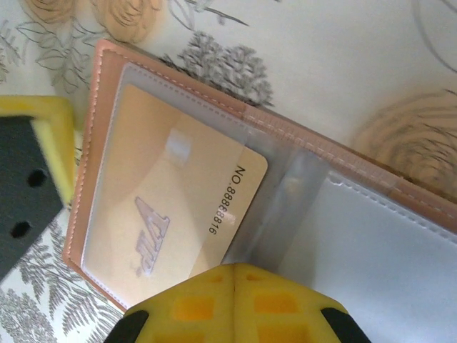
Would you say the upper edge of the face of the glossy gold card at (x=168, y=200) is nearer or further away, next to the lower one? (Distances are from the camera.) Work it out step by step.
Normal (right, down, forward): [-0.41, 0.20, -0.89]
Result: Nearer.
